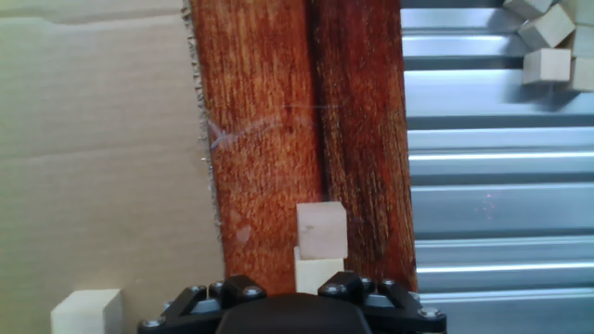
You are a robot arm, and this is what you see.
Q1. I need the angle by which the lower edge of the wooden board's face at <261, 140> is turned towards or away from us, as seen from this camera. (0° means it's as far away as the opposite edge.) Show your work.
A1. Normal (right, down, forward): [0.03, 0.11, -0.99]
Result: 3 degrees away

